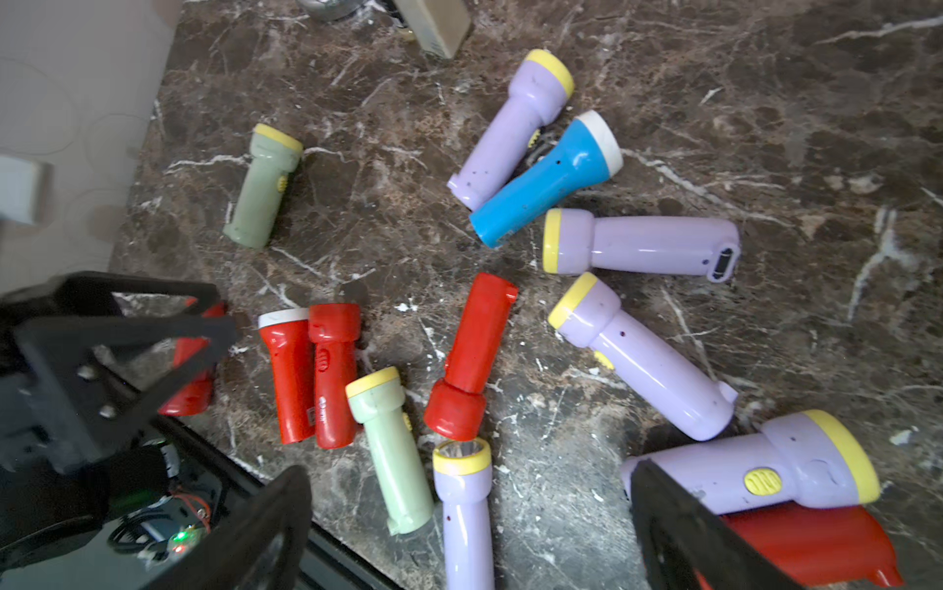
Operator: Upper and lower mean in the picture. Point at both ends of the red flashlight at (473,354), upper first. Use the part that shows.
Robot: (497,276) and (447,437)
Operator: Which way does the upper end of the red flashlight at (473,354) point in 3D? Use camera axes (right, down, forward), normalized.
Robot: x=0.32, y=-0.95, z=0.08
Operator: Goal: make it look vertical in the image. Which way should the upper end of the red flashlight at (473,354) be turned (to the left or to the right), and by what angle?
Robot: Turn it left by 17°.
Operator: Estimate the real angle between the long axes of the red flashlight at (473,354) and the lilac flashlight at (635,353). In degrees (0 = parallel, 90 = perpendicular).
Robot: 66°.
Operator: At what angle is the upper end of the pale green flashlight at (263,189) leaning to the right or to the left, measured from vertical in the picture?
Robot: Right by 16°.
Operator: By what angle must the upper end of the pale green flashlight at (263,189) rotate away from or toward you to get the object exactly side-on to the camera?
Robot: Turn it away from me by 6°.
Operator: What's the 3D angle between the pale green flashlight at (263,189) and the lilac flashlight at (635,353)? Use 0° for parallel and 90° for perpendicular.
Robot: 74°.
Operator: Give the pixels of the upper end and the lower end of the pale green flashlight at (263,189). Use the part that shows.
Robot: (280,131) and (246,246)
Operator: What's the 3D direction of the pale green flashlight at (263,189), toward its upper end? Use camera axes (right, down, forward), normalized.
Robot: x=0.39, y=-0.91, z=-0.15
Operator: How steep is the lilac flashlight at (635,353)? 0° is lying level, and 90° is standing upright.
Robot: 6°.
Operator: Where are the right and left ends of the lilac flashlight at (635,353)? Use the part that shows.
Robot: (721,430) and (566,291)
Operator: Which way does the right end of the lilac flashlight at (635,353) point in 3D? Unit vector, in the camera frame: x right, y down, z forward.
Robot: x=0.73, y=0.66, z=-0.20
